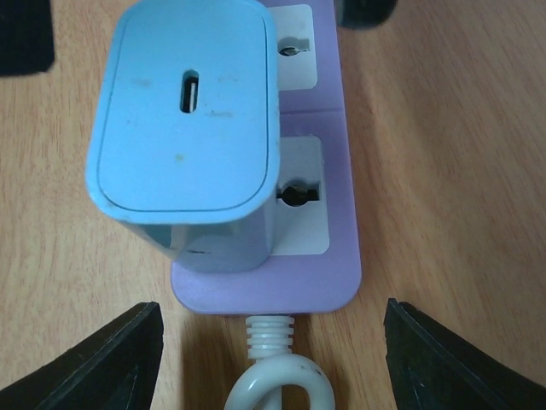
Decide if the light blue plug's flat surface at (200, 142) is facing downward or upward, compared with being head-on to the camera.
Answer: Up
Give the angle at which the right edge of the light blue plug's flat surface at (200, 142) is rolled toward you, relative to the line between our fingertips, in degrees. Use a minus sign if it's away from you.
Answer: 0
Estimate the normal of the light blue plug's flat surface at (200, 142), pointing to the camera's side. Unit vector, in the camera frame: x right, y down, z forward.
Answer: [0.00, -0.34, -0.94]
